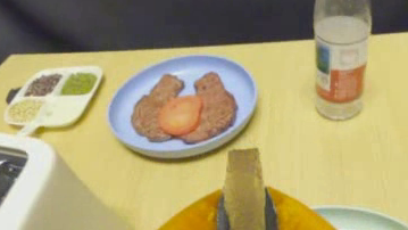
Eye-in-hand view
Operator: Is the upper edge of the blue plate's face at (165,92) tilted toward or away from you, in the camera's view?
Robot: away
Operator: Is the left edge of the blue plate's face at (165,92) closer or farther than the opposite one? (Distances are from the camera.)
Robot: farther
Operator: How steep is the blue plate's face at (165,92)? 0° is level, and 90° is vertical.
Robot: 2 deg
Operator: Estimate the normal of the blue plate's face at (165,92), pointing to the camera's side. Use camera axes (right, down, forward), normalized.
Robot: x=-0.23, y=-0.68, z=-0.69
